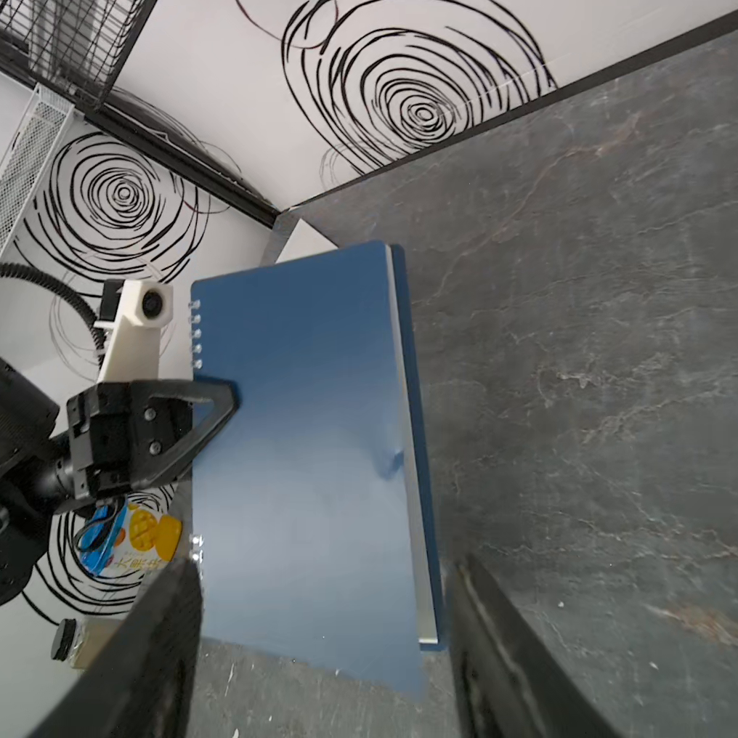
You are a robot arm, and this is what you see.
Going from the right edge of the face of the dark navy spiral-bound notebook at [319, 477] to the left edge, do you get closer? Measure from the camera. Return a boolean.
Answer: False
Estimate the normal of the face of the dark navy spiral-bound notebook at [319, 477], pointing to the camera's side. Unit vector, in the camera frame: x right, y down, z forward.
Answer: [-0.39, 0.01, -0.92]
